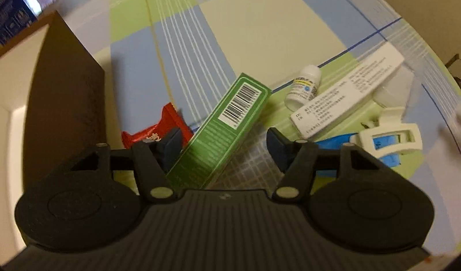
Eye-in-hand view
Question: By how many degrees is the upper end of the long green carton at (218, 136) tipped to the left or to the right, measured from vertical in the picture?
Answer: 34° right

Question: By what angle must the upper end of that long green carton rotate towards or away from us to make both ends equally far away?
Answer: Turn it 9° towards us

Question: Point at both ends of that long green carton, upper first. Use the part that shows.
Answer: (256, 79) and (180, 191)

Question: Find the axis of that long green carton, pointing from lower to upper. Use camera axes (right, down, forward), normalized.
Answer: (0.54, -0.83, 0.17)

